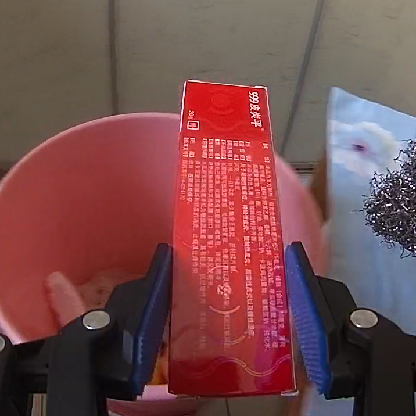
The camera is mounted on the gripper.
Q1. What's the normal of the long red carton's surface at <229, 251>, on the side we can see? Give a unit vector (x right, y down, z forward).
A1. (0.08, -0.48, -0.87)

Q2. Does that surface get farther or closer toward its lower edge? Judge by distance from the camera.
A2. closer

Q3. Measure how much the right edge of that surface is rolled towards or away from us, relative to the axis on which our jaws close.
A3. 7 degrees away

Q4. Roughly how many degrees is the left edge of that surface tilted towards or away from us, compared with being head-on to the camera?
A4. 8 degrees towards

